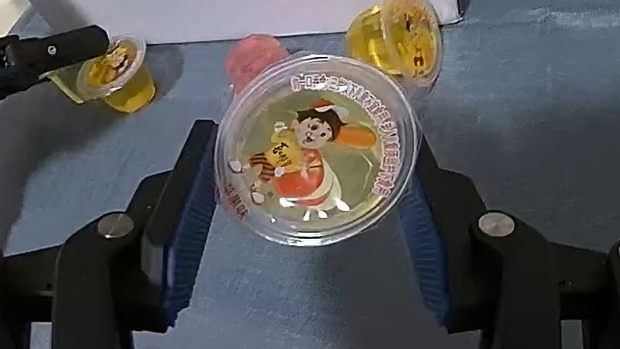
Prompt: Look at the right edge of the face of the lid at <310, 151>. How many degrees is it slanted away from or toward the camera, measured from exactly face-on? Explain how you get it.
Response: Normal (right, down, forward): [-0.23, -0.32, -0.92]
Result: Toward by 14°.

